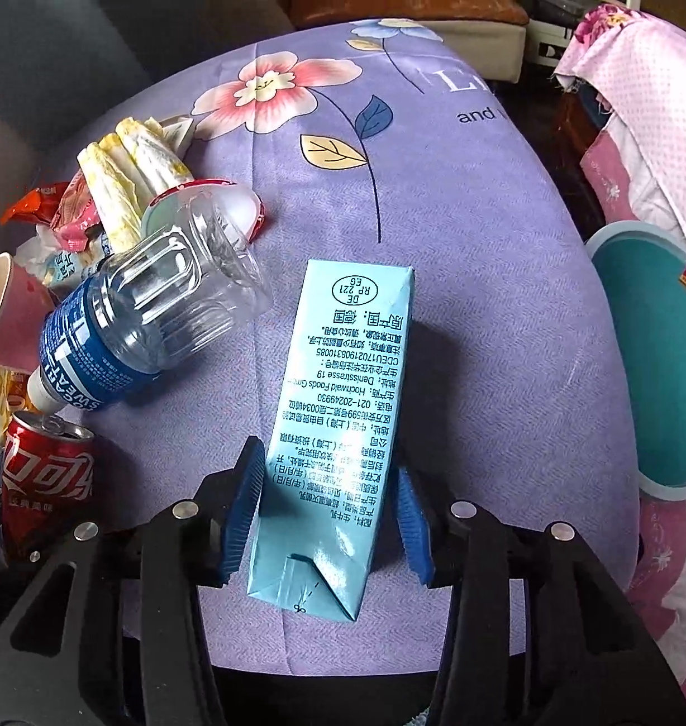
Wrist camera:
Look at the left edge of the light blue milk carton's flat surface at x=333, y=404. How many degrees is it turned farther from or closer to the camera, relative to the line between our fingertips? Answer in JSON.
{"direction": "farther", "degrees": 12}

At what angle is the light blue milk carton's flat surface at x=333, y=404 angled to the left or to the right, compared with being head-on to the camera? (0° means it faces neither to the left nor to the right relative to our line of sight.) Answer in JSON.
{"direction": "left", "degrees": 10}

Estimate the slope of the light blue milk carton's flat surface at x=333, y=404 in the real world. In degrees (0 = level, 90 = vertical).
3 degrees.

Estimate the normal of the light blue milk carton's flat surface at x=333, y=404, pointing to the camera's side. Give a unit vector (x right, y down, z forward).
(-0.15, -0.21, -0.97)

